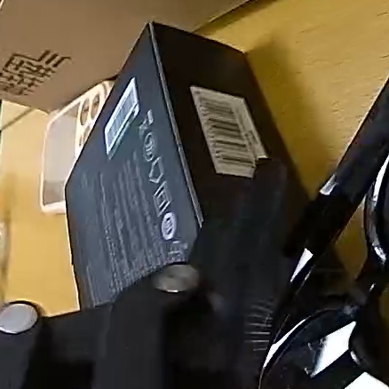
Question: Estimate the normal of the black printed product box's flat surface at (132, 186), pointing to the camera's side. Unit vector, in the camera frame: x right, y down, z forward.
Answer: (-0.86, -0.10, -0.50)

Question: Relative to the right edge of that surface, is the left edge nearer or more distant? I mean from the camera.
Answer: more distant

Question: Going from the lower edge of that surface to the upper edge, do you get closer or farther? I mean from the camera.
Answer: farther

